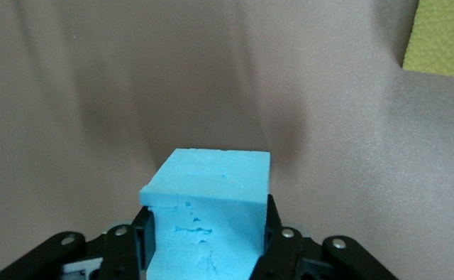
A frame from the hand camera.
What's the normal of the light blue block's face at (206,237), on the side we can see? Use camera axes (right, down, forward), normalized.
(-0.13, 0.27, -0.95)
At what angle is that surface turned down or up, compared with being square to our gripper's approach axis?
down by 5 degrees
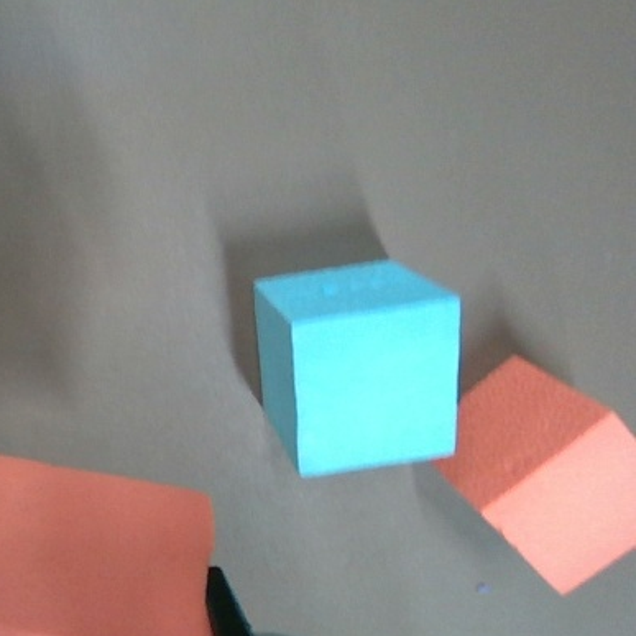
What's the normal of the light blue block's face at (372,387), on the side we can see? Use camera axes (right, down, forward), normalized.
(0.30, 0.30, -0.91)
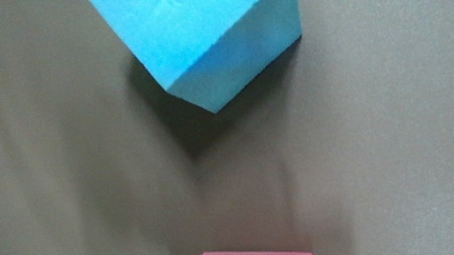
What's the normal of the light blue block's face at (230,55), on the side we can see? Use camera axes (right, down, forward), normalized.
(0.62, 0.75, -0.25)
